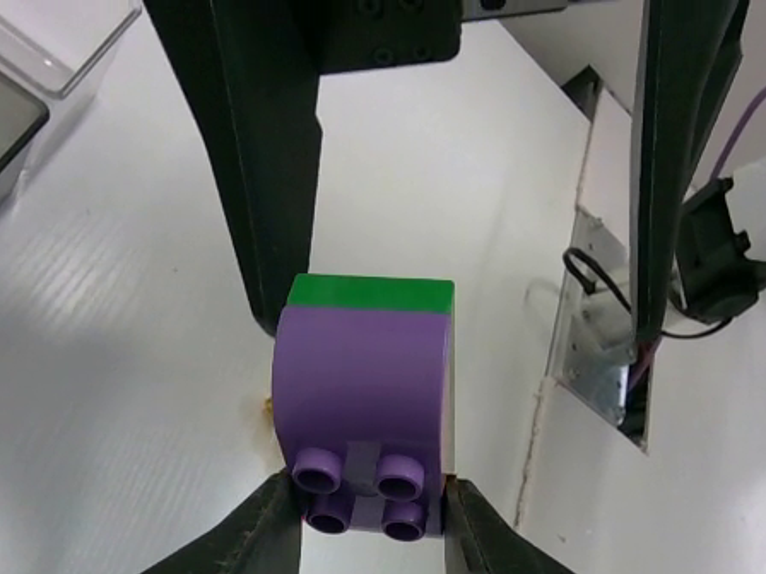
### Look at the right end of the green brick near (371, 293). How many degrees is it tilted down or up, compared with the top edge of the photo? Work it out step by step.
Ends: right (453, 299); left (288, 288)
Result: 4° down

